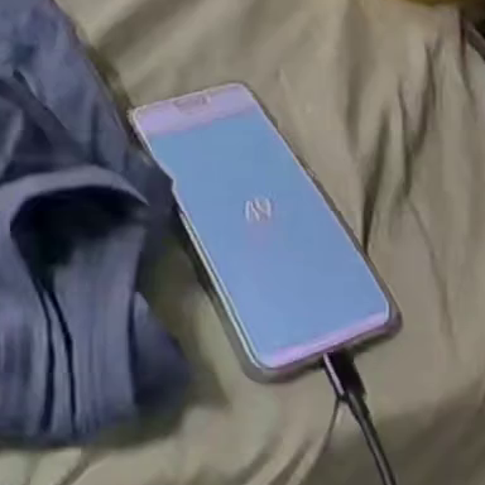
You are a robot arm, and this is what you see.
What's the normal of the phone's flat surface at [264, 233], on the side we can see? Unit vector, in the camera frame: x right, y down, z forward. (0.22, -0.60, -0.77)
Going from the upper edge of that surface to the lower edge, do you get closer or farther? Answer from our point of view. Closer.
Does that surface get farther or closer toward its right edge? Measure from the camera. Farther.
